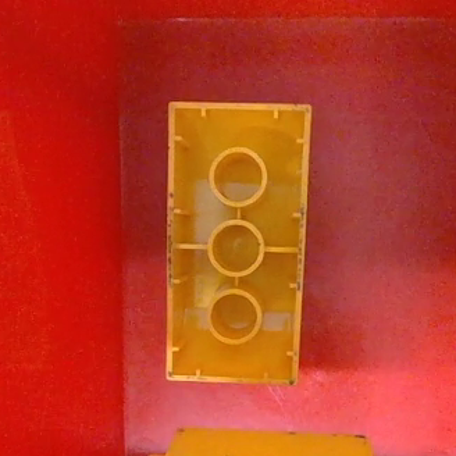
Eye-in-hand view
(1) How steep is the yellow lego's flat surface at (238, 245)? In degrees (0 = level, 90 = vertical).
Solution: 2 deg
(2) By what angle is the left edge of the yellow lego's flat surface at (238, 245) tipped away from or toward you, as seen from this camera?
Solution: away by 4 deg
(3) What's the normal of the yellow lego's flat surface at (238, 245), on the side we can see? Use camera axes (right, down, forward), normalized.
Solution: x=-0.10, y=-0.02, z=-1.00
